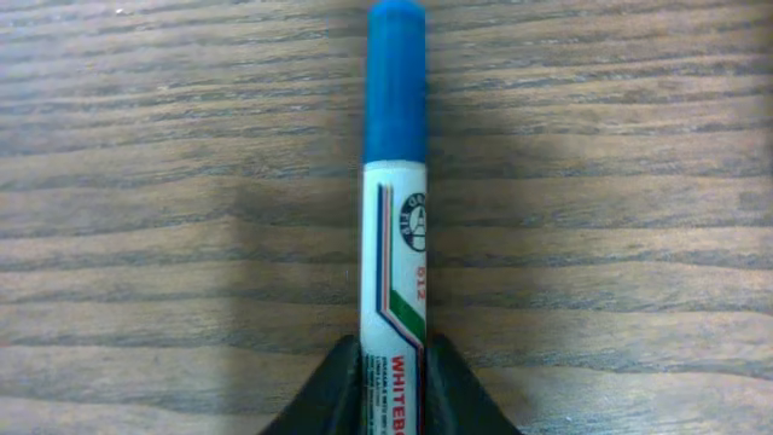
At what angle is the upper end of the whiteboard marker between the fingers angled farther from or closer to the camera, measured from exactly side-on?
Farther by 8°.
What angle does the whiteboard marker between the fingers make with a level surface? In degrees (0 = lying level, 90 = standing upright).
1°.
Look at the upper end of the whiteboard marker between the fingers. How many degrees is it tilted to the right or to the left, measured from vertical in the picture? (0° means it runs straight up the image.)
0°.
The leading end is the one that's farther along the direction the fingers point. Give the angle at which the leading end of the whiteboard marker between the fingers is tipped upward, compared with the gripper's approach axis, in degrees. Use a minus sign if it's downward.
58
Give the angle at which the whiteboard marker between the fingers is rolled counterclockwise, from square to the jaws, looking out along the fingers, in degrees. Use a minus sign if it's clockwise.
1
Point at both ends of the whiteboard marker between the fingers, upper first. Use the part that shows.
(x=394, y=0) and (x=393, y=434)
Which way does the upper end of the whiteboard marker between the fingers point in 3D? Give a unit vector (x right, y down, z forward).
x=0.00, y=-0.99, z=0.10
